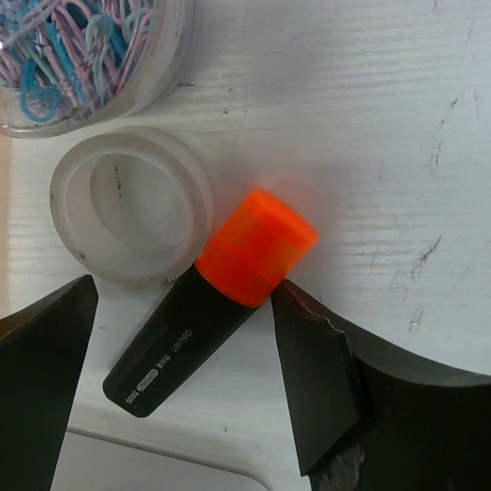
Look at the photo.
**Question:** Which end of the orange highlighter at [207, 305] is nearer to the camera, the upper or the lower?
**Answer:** the upper end

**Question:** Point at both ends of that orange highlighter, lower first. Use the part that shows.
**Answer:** [119, 407] and [290, 208]

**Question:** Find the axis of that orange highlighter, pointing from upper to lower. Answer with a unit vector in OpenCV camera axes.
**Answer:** [-0.60, 0.72, 0.34]

